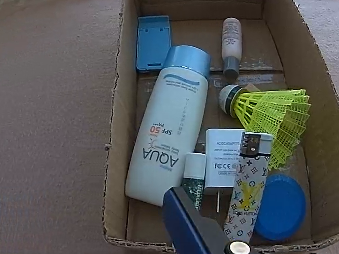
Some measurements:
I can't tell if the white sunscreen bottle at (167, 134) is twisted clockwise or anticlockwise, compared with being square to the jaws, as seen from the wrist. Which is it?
clockwise
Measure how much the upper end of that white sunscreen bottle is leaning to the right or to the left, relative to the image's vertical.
19 deg to the right
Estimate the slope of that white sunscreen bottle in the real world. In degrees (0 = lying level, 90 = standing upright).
3 deg
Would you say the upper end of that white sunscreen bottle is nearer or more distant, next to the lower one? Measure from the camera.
more distant
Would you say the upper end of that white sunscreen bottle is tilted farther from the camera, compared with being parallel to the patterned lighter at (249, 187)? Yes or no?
yes
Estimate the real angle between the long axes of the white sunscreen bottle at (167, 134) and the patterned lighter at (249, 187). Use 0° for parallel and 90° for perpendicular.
27 deg
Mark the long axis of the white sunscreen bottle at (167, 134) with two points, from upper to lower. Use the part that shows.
(189, 64) and (140, 202)
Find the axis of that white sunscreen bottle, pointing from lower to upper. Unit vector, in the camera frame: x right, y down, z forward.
[0.30, -0.87, 0.39]
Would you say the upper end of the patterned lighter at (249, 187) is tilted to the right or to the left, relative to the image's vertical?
to the right
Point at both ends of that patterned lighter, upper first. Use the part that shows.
(259, 131) and (235, 241)
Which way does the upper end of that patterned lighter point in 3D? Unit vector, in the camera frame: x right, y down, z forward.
[0.13, -0.99, -0.02]
